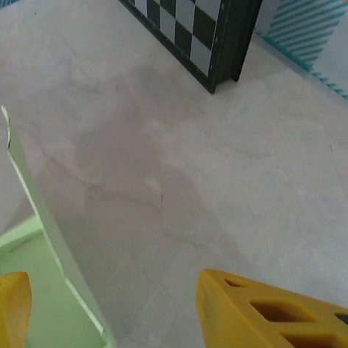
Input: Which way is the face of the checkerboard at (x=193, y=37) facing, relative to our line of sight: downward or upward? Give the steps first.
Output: Normal (right, down, forward): [-0.84, 0.45, -0.29]
Result: Downward.
